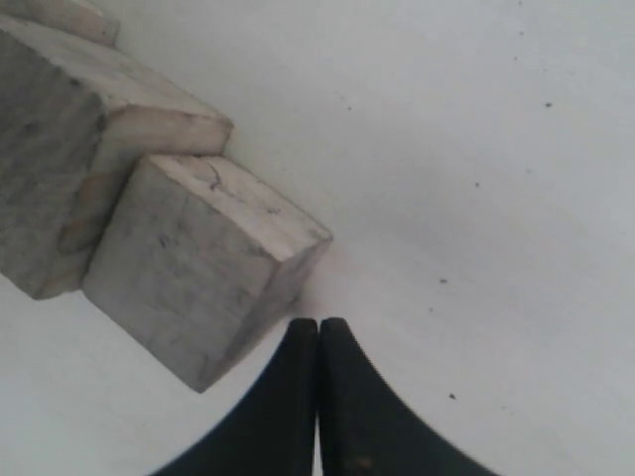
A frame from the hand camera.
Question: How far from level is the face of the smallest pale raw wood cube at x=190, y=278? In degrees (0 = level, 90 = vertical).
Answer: 1 degree

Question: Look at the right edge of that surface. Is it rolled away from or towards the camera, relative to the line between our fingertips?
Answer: towards the camera

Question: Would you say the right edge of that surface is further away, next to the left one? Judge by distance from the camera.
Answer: no

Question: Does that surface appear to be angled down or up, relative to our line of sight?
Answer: down

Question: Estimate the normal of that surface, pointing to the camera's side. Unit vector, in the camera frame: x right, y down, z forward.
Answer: x=-0.31, y=0.15, z=-0.94

